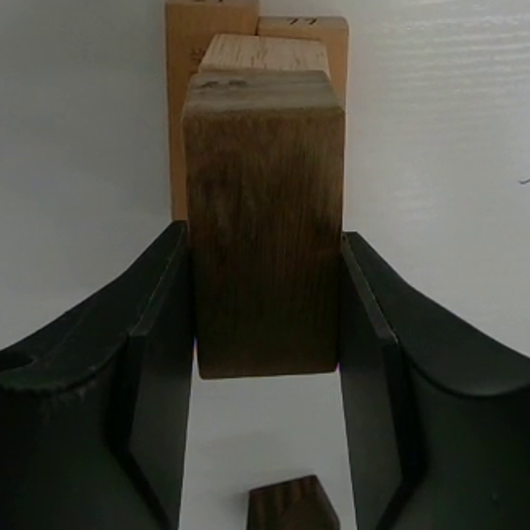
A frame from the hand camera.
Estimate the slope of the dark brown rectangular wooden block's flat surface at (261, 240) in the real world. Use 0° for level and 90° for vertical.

5°.

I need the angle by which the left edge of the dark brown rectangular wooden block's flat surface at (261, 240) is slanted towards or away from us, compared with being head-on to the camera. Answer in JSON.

{"direction": "towards", "degrees": 1}

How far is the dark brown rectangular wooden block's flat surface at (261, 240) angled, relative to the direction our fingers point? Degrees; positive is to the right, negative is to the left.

1

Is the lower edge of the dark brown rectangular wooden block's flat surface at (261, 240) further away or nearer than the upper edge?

Further away.

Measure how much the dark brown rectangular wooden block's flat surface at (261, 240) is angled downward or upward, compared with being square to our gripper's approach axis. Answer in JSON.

{"direction": "up", "degrees": 29}

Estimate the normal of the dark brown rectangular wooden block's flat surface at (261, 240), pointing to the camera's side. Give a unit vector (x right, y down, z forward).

(0.01, 0.50, -0.86)

